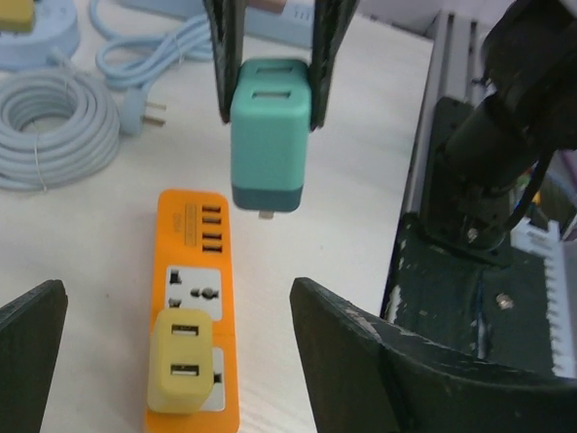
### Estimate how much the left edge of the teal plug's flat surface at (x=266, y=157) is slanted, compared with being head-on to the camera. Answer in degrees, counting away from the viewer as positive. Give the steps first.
Normal (right, down, forward): (-0.06, 0.65, -0.76)
Result: 6

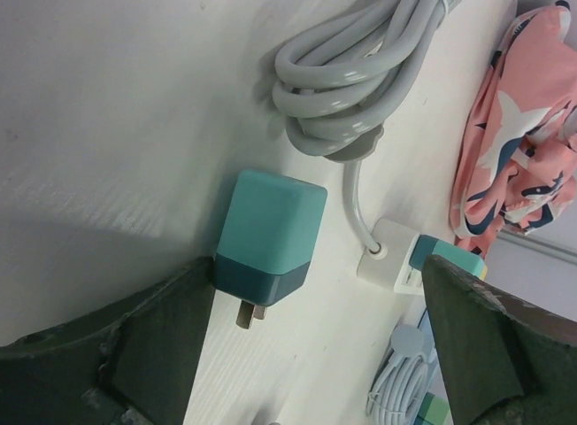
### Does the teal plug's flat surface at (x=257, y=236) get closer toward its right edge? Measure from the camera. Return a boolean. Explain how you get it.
Normal (right, down, forward): (-0.30, -0.09, -0.95)
Result: true

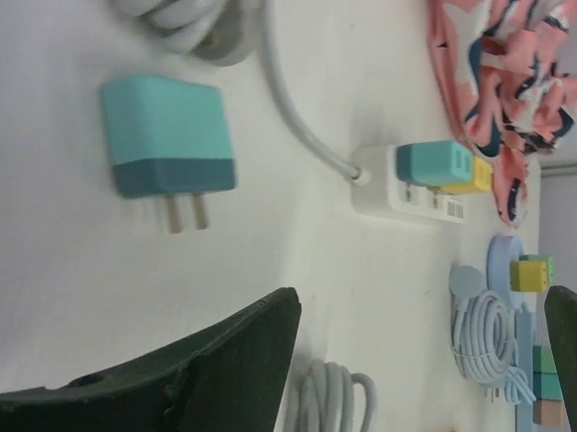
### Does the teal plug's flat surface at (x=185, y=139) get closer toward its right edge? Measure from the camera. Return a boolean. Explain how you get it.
Normal (right, down, forward): (0.70, -0.11, -0.71)
Result: false

